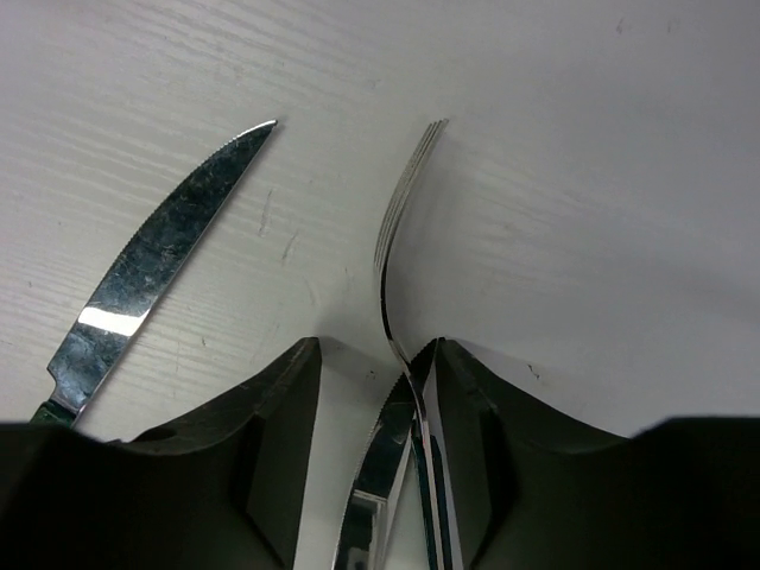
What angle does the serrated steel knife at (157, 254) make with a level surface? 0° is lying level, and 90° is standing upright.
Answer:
0°
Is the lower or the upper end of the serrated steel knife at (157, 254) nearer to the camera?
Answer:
upper
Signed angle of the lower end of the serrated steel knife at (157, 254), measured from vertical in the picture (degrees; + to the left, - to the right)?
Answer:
36
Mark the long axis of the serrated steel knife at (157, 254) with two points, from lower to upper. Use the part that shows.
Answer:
(38, 421) and (262, 110)
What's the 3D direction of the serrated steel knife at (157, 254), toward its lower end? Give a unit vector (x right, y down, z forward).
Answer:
[-0.64, 0.74, 0.21]
